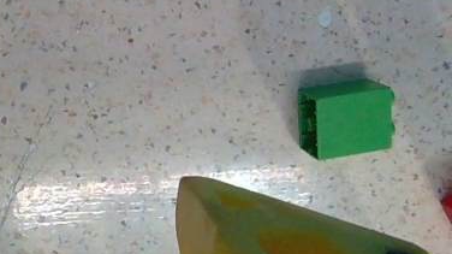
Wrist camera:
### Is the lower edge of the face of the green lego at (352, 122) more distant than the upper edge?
Yes.

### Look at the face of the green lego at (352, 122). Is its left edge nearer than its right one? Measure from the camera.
Yes.

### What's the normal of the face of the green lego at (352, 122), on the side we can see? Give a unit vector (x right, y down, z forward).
(0.39, 0.33, -0.86)

